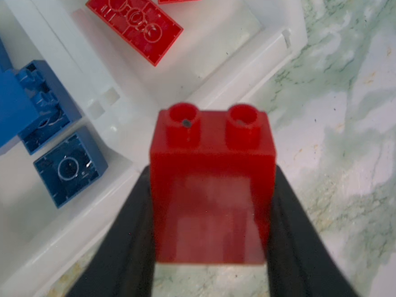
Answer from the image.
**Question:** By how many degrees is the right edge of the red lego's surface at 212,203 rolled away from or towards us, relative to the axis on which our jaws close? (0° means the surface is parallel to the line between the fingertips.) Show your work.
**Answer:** Normal (right, down, forward): x=-0.05, y=0.57, z=-0.82
Line between the fingertips: x=1.00, y=0.00, z=-0.02
Result: 2 deg towards.

